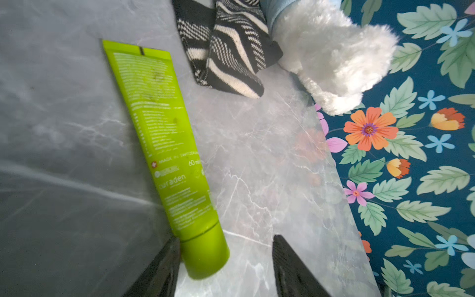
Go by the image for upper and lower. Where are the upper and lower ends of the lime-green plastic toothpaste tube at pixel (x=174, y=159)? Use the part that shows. (x=131, y=36) and (x=214, y=273)
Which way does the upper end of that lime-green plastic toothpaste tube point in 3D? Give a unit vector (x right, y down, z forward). [-0.39, -0.91, 0.12]
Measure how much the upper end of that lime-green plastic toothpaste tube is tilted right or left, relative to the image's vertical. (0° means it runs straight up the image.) Left by 19°.
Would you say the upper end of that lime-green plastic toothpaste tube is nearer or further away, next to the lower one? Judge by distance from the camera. Further away.
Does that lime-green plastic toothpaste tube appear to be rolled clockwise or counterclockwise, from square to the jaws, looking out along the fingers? Counterclockwise.
